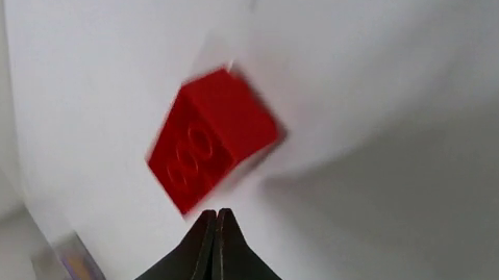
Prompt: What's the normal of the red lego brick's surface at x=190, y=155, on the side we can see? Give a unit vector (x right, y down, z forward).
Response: x=-0.68, y=0.41, z=-0.61

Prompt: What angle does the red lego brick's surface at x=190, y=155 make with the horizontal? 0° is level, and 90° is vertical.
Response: 2°

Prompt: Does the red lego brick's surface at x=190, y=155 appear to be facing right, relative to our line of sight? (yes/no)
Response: No

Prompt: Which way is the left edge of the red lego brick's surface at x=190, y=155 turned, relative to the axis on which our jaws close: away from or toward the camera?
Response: Away

